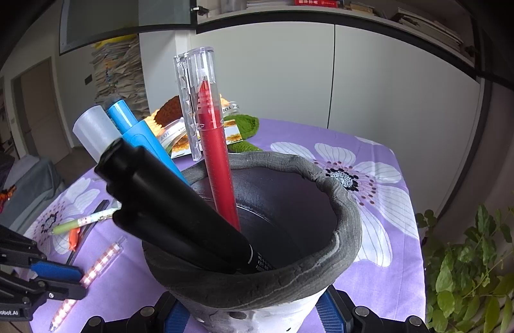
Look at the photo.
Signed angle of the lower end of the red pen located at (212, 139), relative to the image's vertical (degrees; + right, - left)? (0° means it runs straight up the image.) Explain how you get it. Ends: lower (231, 231); upper (198, 48)
Result: 10
